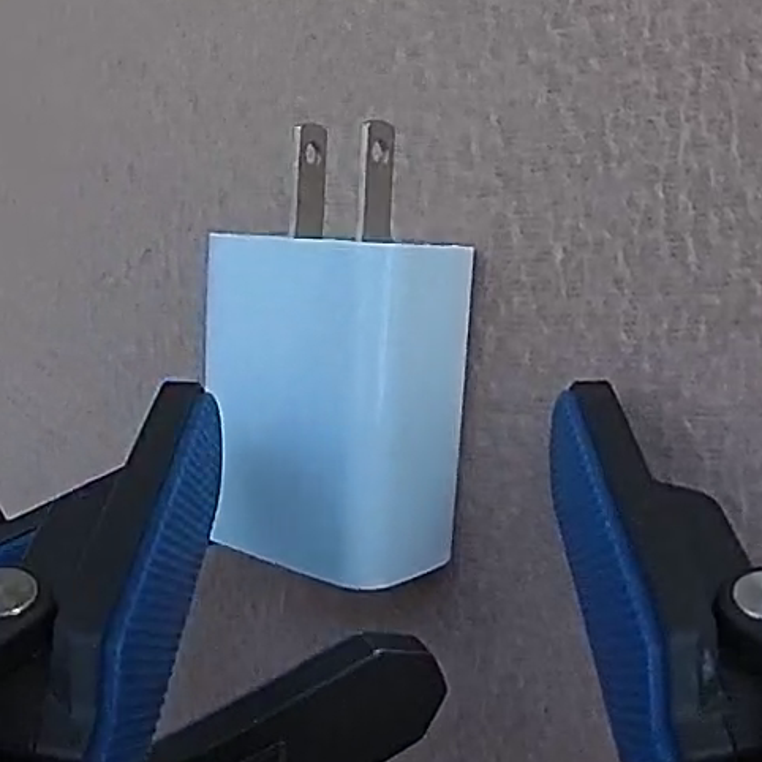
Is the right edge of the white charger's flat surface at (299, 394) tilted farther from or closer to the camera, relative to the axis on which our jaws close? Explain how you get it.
Normal (right, down, forward): x=-0.64, y=0.07, z=-0.77
Line between the fingertips: x=1.00, y=0.00, z=0.00
Result: Closer to the camera

